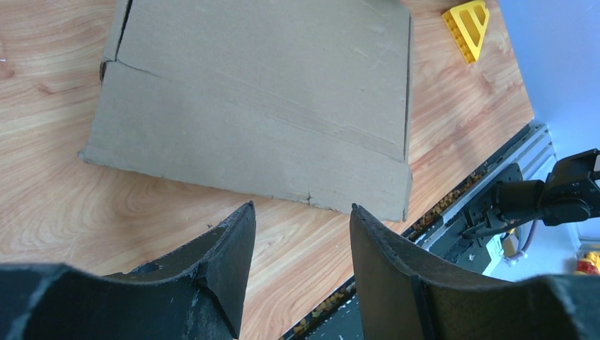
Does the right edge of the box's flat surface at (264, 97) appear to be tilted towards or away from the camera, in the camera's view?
Away.
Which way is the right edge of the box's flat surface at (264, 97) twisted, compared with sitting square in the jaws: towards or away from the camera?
Away.
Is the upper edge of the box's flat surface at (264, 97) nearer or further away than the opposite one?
Further away.
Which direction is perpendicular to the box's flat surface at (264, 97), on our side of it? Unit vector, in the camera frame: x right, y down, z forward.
[0.52, -0.12, -0.84]
